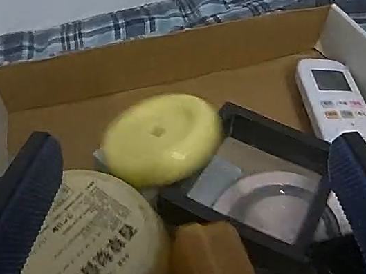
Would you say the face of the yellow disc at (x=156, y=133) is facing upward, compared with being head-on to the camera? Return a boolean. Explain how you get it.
Normal (right, down, forward): (-0.32, -0.67, -0.67)
Result: True

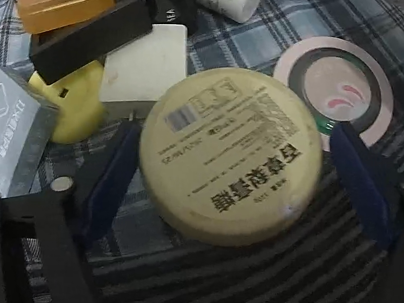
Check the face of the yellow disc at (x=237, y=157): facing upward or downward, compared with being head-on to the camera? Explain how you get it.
Normal (right, down, forward): (-0.05, -0.28, -0.96)
Result: Up

